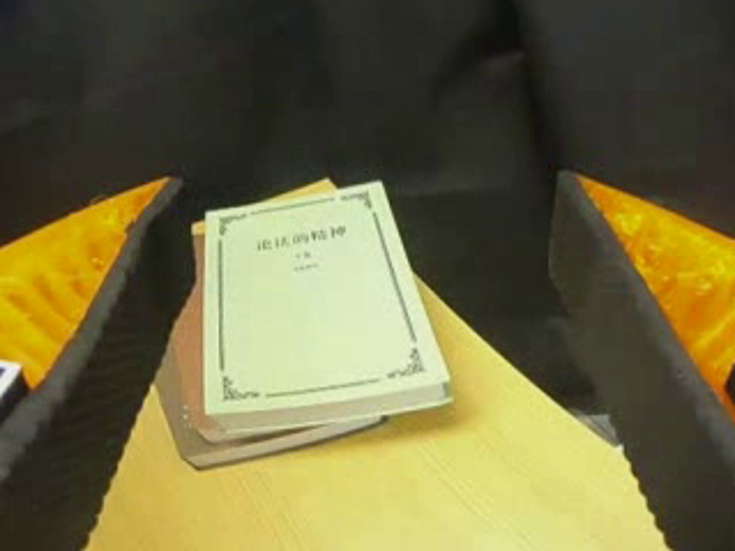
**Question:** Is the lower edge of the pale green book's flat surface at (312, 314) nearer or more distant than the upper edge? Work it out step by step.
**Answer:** Normal (right, down, forward): [-0.19, -0.59, -0.79]
Result: nearer

